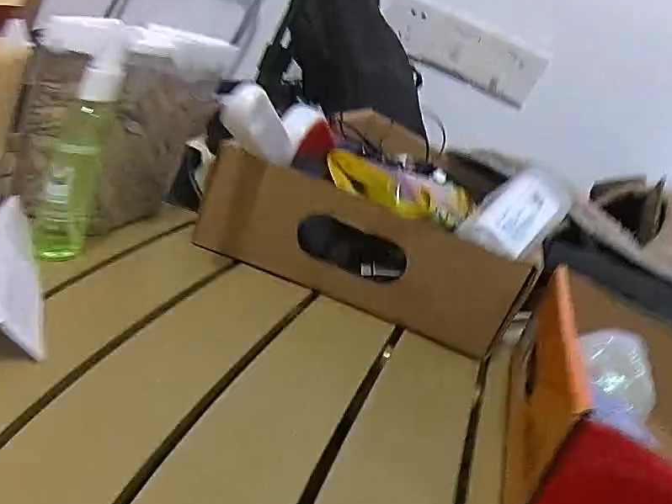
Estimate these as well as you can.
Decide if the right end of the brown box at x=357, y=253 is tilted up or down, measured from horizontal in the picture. Down.
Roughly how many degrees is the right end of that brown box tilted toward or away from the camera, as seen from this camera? Toward by 9 degrees.
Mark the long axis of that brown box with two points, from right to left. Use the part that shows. x=514, y=319 and x=199, y=196
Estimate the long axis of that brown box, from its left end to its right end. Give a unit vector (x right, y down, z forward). [0.91, 0.38, -0.17]
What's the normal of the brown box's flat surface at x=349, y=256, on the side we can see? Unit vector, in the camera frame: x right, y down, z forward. [-0.29, 0.28, -0.92]
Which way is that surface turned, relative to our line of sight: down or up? Down.
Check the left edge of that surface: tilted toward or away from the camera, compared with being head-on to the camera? Away.
